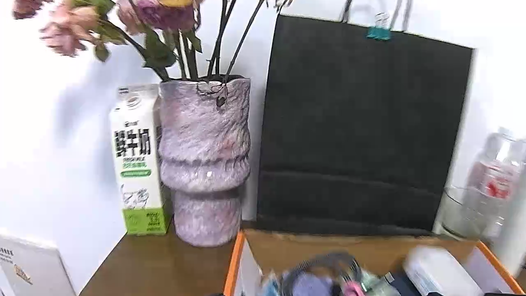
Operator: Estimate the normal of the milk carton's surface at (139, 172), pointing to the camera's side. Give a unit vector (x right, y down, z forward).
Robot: x=0.08, y=0.28, z=-0.96
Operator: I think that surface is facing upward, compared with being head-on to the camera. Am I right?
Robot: no
